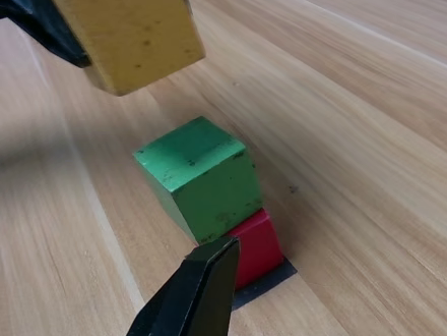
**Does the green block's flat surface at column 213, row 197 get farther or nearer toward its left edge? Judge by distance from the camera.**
nearer

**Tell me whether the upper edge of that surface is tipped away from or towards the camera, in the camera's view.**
towards the camera

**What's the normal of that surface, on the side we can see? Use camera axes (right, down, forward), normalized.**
x=0.48, y=0.41, z=-0.78

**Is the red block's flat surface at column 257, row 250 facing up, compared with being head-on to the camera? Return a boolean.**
false

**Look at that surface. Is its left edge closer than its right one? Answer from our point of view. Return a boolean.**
true

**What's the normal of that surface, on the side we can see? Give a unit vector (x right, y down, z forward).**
x=0.37, y=0.42, z=-0.83

